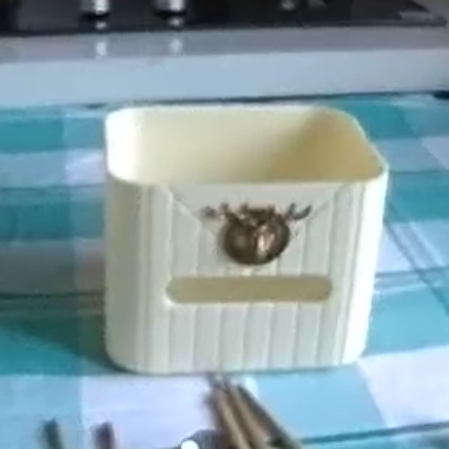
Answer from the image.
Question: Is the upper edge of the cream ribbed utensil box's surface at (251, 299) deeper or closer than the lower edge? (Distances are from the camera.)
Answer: Closer

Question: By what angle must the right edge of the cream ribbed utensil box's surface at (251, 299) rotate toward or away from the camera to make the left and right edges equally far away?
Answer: Turn it 10° toward the camera

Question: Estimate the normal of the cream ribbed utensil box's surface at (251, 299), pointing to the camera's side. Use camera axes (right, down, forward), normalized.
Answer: [0.13, 0.45, -0.88]

